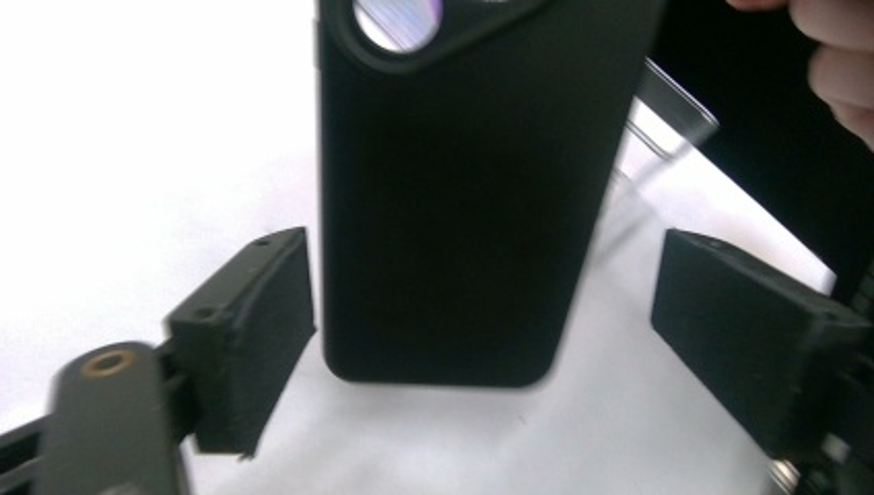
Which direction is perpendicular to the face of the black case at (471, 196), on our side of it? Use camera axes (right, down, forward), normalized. x=0.06, y=0.45, z=-0.89
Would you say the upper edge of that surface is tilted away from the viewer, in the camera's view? no
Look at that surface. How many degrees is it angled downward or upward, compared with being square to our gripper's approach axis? down by 9°
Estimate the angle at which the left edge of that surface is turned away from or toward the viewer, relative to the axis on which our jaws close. toward by 4°
